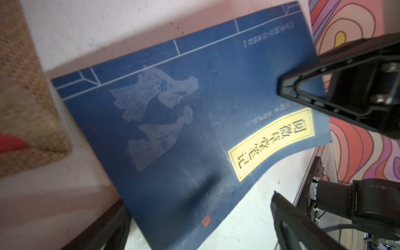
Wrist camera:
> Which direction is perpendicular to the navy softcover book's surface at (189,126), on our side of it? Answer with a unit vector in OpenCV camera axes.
[0.32, 0.08, -0.94]
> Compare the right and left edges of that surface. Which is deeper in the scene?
right
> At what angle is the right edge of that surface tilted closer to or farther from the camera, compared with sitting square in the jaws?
19° farther
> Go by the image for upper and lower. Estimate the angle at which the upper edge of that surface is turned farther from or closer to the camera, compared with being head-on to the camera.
5° closer
